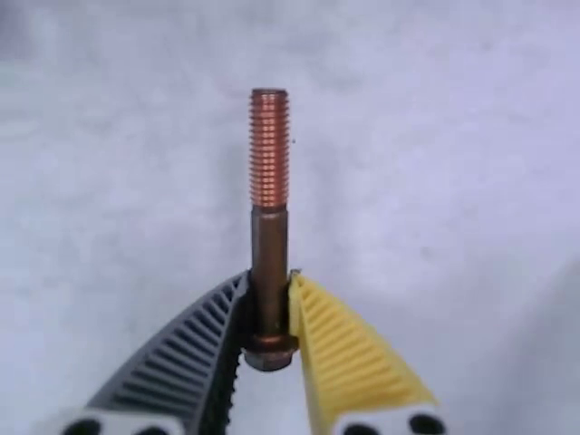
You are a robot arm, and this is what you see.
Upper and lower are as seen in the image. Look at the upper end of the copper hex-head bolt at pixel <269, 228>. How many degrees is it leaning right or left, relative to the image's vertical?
0 degrees
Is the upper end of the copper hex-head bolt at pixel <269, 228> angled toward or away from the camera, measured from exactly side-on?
toward
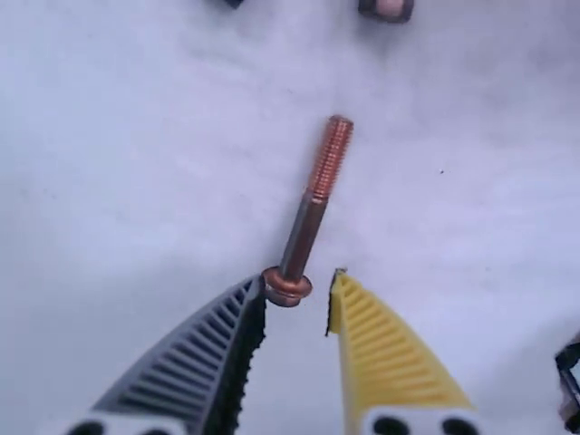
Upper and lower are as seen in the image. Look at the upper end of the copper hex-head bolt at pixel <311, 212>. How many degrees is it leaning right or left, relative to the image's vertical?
right by 19 degrees
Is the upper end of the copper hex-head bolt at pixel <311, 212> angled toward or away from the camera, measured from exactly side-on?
toward
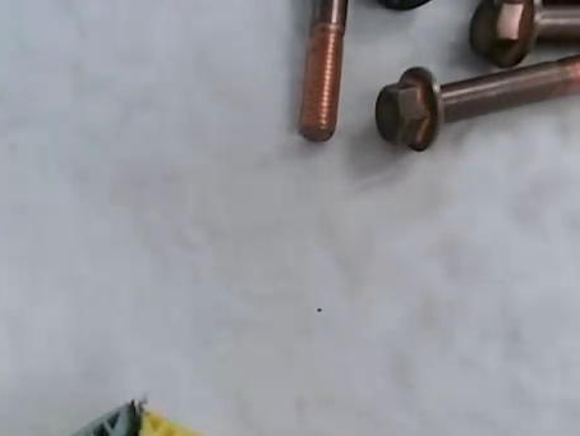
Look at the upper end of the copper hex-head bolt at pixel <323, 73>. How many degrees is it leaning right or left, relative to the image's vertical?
right by 7 degrees
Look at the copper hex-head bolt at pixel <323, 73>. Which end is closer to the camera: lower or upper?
lower
